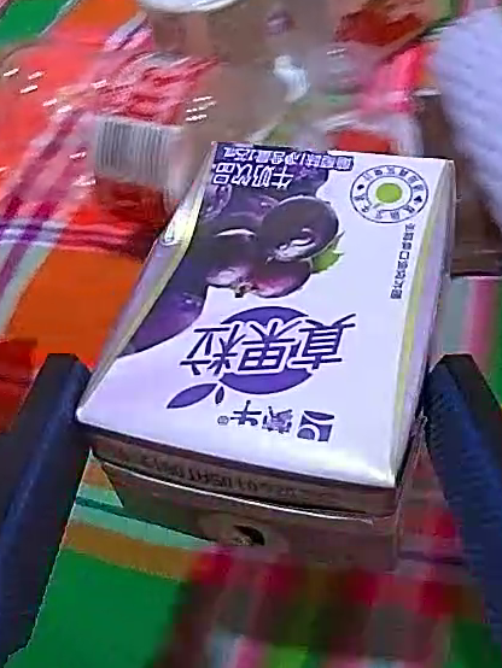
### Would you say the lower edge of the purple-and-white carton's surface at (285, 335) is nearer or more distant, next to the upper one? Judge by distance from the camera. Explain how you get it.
Normal (right, down, forward): (-0.14, -0.62, -0.77)
Result: nearer

